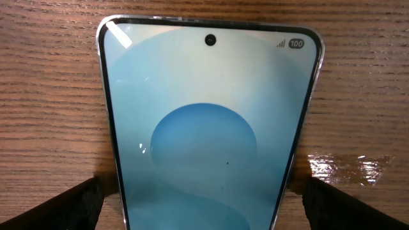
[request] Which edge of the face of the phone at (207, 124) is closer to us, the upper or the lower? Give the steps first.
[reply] Normal (right, down, forward): x=0.02, y=0.40, z=-0.92
Result: upper
